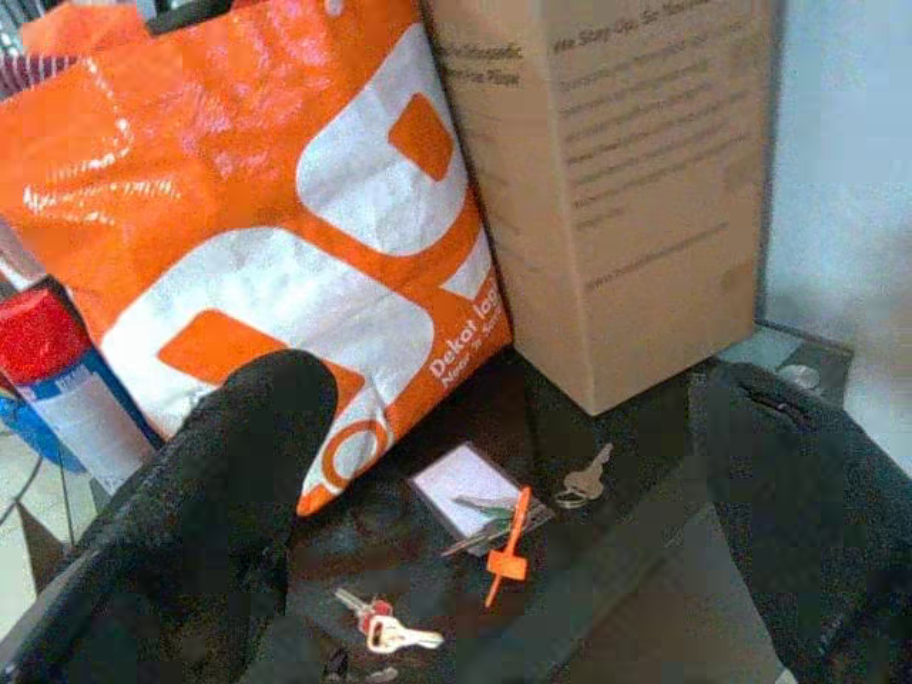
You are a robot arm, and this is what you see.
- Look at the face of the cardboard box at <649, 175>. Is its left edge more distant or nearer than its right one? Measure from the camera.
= Nearer.
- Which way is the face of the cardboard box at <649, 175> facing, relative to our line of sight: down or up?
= Down.
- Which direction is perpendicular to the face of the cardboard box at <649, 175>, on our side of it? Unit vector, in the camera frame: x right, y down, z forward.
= [0.37, 0.45, -0.81]
